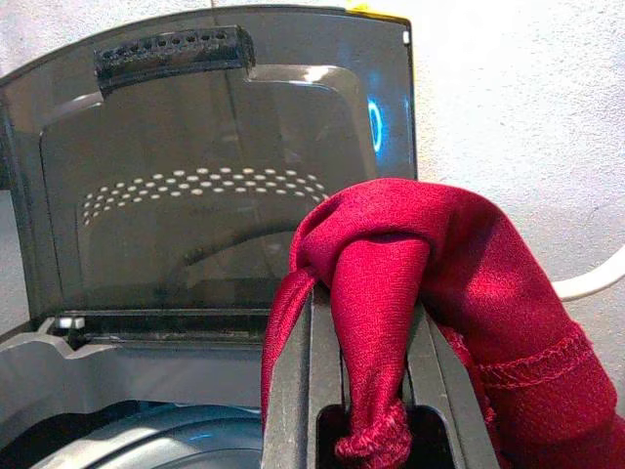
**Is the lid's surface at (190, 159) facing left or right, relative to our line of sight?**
Left

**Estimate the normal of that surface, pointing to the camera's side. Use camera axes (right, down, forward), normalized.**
x=-0.22, y=0.22, z=-0.95

